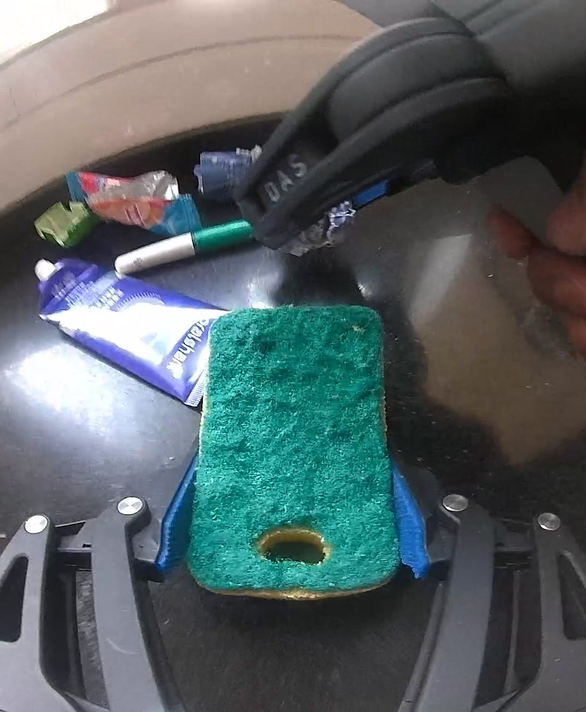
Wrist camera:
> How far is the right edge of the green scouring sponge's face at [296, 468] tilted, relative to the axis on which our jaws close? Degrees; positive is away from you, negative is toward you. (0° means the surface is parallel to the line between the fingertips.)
-2
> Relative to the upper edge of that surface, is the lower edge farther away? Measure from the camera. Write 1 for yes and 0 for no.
0
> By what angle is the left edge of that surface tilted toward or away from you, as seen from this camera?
0 deg
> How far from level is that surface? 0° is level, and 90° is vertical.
1 deg
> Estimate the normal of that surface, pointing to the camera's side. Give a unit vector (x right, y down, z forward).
(-0.01, -0.50, -0.87)
